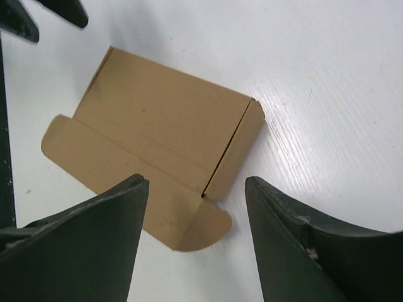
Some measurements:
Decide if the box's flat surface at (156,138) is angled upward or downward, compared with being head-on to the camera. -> Upward
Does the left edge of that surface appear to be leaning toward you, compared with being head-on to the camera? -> Nope
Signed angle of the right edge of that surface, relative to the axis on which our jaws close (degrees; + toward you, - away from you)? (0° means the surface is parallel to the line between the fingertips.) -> 19
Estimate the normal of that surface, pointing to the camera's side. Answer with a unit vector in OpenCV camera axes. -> [-0.31, -0.20, -0.93]
